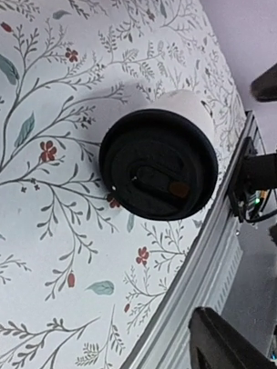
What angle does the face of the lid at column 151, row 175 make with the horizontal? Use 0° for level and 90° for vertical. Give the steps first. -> Normal (right, down, forward): [-0.24, 0.48, -0.85]
Up: [0.80, -0.12, -0.58]
Result: 76°
